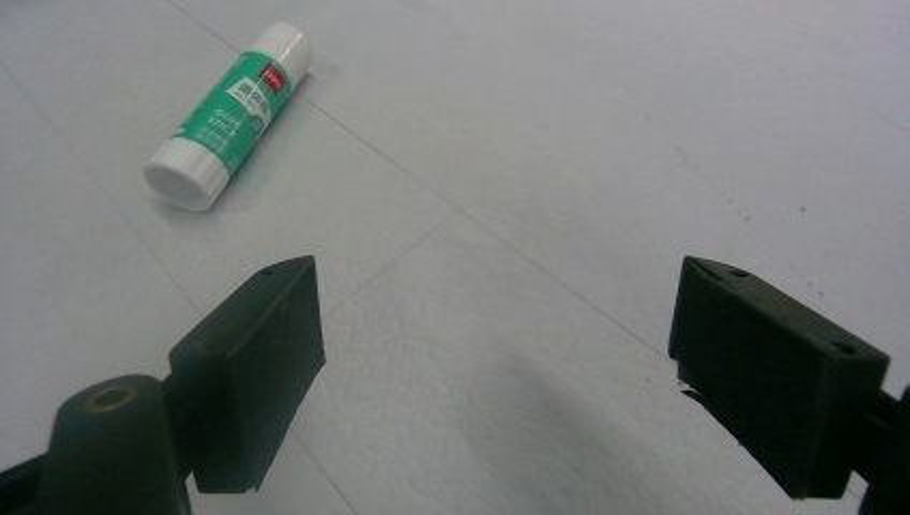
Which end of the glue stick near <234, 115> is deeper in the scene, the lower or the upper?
Upper
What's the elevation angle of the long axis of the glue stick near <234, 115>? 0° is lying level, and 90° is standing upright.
0 deg
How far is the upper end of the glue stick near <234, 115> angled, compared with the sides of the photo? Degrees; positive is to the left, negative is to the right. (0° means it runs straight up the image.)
-38
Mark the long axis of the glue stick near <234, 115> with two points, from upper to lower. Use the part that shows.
<299, 31> and <167, 200>
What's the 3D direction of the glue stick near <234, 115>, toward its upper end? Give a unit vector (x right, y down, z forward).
[0.25, -0.81, 0.53]
